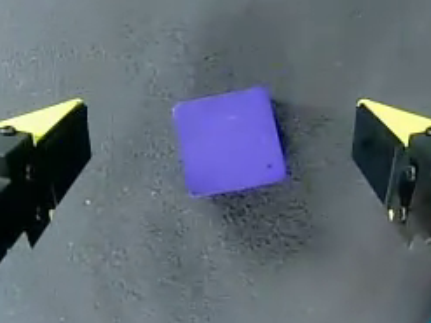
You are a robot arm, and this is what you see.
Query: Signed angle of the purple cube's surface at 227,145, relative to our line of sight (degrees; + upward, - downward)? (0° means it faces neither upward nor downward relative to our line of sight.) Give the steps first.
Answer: Normal (right, down, forward): [-0.09, 0.08, -0.99]
Result: -2
